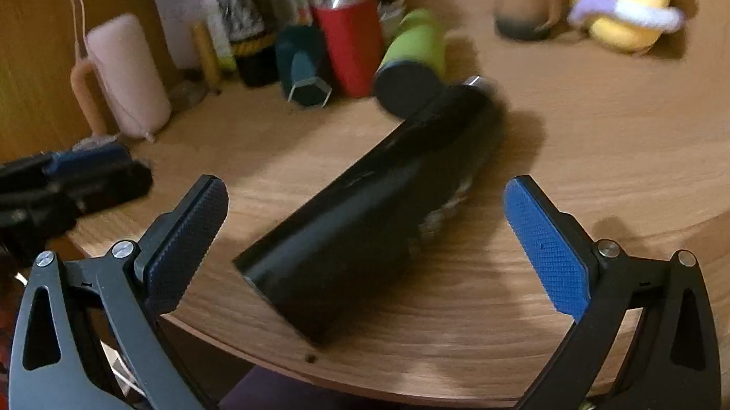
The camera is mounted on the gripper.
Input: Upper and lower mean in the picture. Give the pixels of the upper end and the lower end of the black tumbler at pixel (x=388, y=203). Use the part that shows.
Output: (x=493, y=86) and (x=272, y=308)
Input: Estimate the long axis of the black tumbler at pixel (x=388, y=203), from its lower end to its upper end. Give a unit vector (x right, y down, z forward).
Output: (0.67, -0.65, 0.36)
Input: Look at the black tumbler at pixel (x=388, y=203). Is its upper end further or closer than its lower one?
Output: Further
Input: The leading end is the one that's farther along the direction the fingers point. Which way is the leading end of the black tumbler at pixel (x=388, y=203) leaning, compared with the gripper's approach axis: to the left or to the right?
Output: To the right
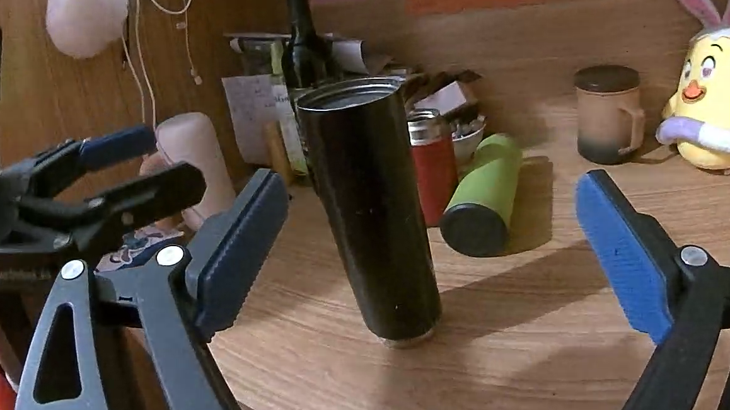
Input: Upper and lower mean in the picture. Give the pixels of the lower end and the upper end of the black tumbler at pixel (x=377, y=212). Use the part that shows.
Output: (x=416, y=339) and (x=345, y=81)
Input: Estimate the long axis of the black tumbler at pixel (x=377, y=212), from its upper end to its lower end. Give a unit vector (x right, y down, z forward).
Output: (0.22, 0.83, 0.51)
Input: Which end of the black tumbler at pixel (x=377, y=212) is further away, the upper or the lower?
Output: The lower end
